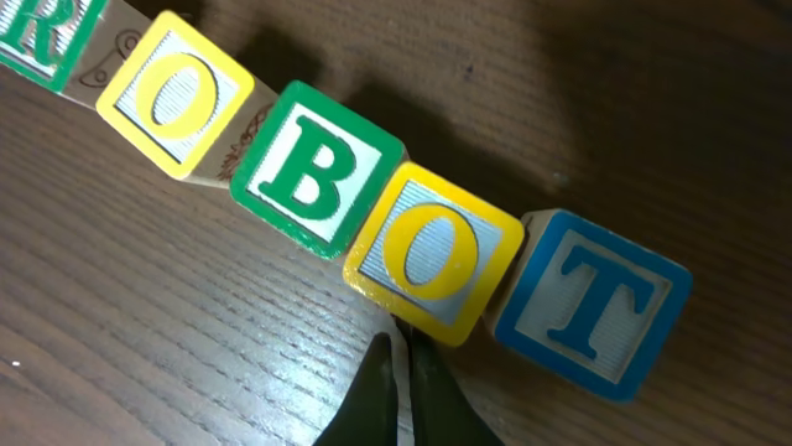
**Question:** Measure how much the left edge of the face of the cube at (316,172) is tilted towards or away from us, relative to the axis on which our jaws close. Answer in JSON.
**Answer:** {"direction": "away", "degrees": 6}

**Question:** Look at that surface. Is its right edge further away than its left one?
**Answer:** no

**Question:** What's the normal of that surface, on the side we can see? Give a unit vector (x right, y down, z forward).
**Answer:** [-0.11, -0.02, -0.99]

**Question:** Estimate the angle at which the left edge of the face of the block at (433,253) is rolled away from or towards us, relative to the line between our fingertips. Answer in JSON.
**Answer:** {"direction": "away", "degrees": 7}

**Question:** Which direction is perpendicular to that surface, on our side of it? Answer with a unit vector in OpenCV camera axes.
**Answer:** [-0.11, -0.02, -0.99]

